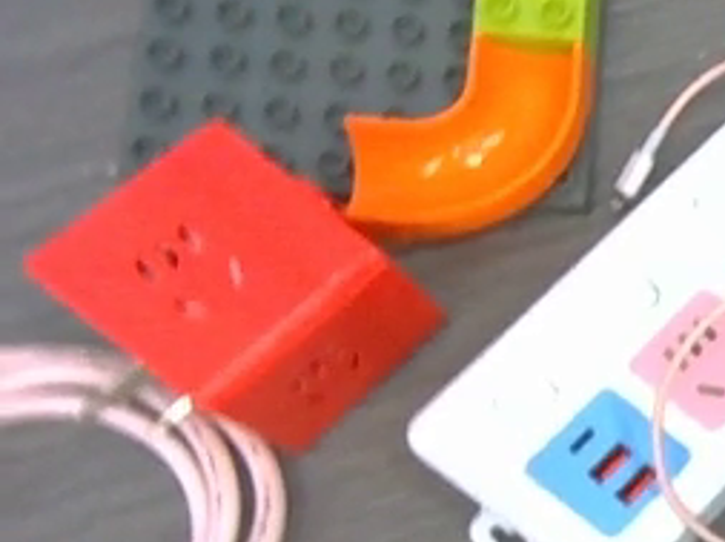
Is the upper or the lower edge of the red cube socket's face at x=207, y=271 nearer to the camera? The lower edge
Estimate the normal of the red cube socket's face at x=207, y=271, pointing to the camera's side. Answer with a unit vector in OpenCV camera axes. x=-0.31, y=-0.32, z=-0.90
